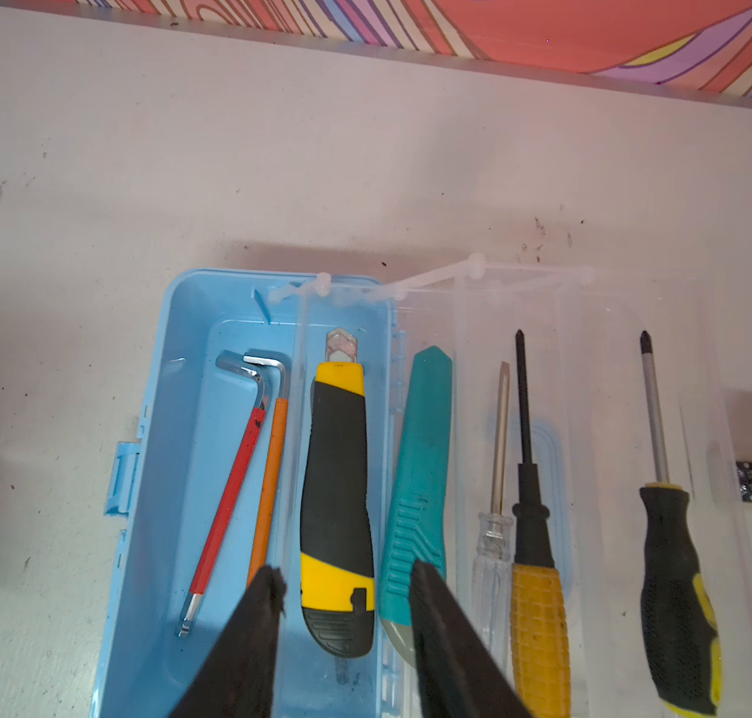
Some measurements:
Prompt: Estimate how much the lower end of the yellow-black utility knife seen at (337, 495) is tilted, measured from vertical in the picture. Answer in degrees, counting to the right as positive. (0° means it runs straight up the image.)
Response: -1

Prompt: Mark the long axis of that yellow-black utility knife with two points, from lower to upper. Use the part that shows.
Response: (336, 659) and (338, 360)

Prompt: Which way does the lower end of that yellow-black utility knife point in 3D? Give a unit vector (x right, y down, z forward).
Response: (0.02, 0.95, -0.30)

